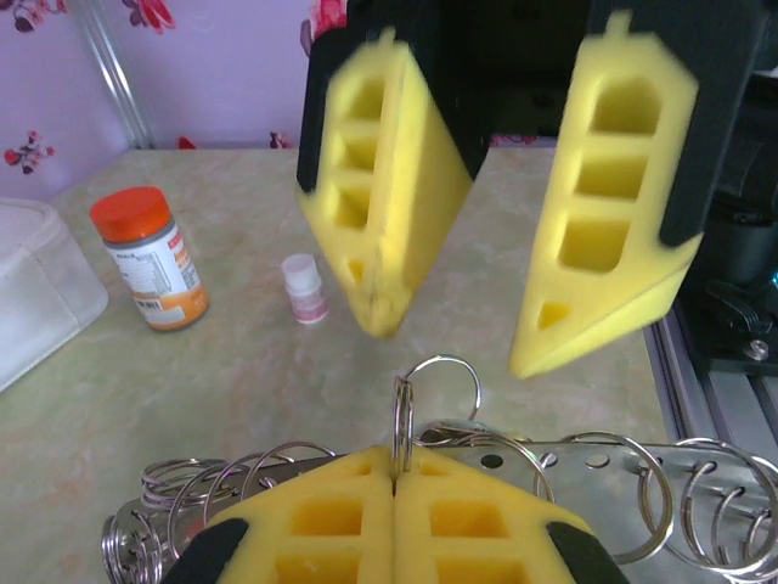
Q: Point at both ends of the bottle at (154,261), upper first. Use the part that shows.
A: (119,191) and (186,326)
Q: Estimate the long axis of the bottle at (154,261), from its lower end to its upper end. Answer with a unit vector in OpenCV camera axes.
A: (-0.13, -0.79, -0.59)
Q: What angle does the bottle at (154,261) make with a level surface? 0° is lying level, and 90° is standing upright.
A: 88°.
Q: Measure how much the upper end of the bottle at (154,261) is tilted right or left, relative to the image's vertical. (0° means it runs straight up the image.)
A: Left by 27°.
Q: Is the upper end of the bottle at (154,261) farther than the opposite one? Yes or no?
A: No.
